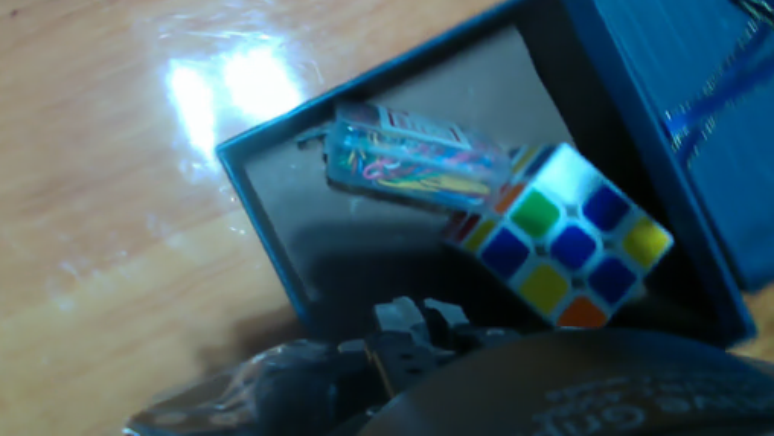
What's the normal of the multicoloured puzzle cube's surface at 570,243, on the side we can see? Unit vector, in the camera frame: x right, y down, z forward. [0.16, 0.05, -0.99]
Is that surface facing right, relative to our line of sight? Yes.
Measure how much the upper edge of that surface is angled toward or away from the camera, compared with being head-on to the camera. Toward the camera by 5°.
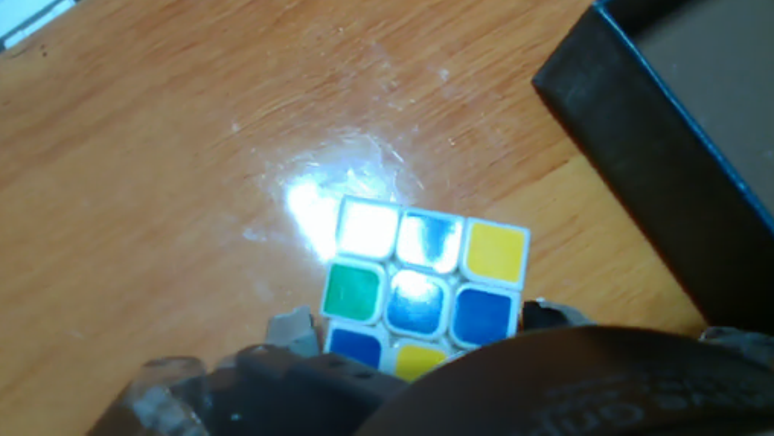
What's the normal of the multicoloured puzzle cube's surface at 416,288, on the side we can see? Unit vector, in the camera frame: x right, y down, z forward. [0.01, -0.12, -0.99]
